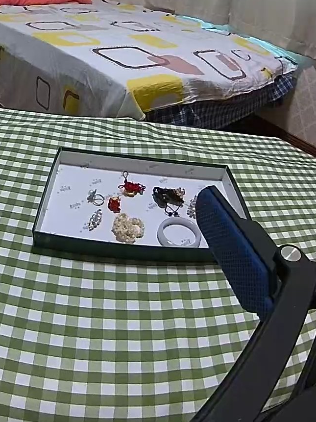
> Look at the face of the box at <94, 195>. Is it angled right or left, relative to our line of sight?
right
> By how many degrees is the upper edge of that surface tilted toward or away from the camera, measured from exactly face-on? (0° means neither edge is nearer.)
away from the camera by 48°
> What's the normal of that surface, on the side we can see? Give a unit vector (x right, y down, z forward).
x=0.23, y=-0.70, z=-0.68
